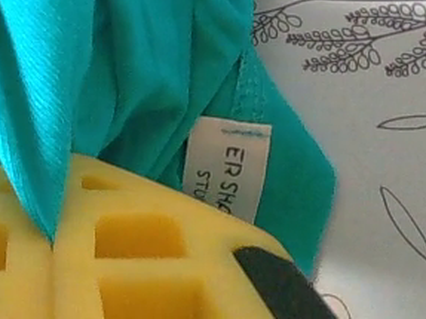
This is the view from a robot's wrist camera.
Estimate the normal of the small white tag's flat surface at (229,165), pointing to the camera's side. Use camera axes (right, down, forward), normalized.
[-0.02, 0.20, -0.98]
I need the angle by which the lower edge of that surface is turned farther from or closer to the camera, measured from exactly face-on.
Farther from the camera by 12°.
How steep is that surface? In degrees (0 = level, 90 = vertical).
22°.
